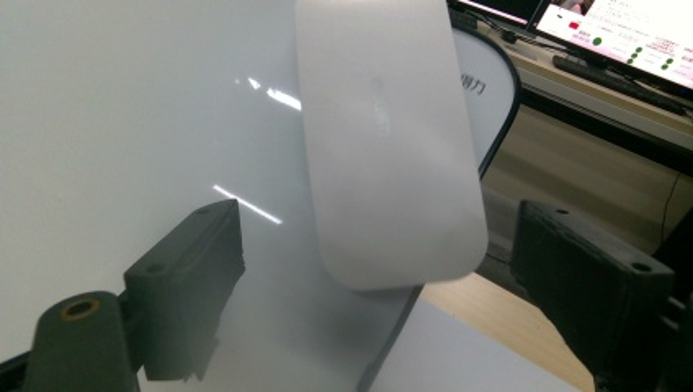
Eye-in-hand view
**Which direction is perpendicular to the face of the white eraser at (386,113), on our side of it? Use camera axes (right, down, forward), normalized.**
[-0.15, -0.14, -0.98]

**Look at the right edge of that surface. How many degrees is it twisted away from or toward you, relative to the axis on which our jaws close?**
Toward by 9 degrees

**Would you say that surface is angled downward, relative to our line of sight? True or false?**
False

